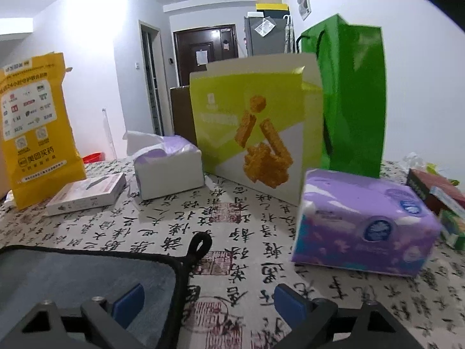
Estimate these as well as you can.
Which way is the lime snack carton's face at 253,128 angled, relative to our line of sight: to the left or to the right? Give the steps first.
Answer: Normal (right, down, forward): x=-0.69, y=0.30, z=-0.66
Result: To the left
